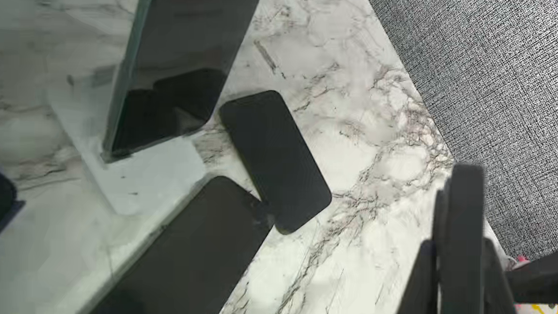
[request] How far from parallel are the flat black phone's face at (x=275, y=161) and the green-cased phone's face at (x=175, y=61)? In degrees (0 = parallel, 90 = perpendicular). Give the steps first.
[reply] Normal (right, down, forward): x=0.44, y=-0.33, z=-0.84
Other normal: x=0.64, y=0.71, z=-0.29
Result: 73°.
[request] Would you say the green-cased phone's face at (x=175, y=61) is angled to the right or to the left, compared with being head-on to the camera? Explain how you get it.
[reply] Normal (right, down, forward): x=0.64, y=0.71, z=-0.29
Result: Right.
